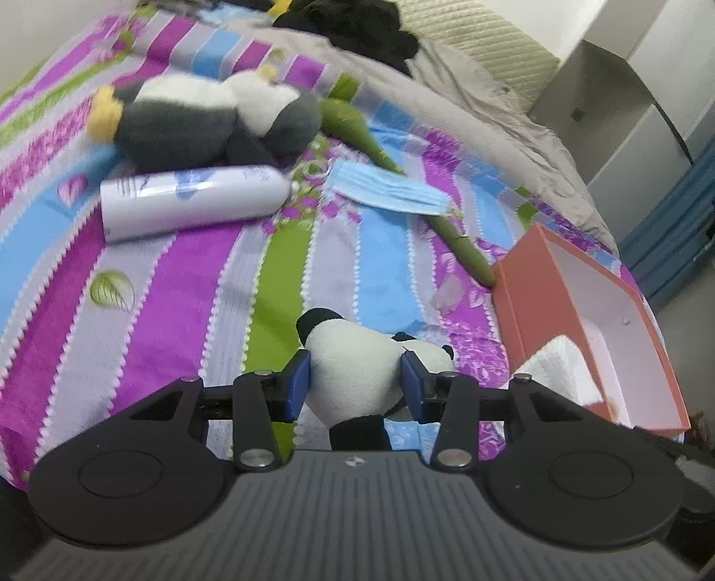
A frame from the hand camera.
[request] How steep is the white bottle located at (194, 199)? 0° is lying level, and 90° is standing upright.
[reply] 3°
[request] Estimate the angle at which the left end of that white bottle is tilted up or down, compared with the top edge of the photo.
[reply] 8° down
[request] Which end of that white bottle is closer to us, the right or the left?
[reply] the left end
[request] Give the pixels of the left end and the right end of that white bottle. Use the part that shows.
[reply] (102, 215) and (290, 189)
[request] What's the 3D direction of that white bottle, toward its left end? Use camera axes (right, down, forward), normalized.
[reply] x=-0.71, y=0.24, z=-0.66
